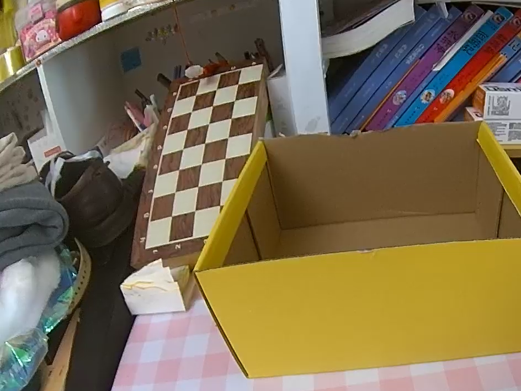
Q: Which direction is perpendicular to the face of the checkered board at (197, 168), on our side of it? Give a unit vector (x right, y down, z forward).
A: (-0.30, -0.50, -0.81)
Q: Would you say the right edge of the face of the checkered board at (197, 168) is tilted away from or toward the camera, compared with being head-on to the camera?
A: toward the camera
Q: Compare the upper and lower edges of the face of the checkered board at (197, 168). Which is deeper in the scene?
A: the upper edge
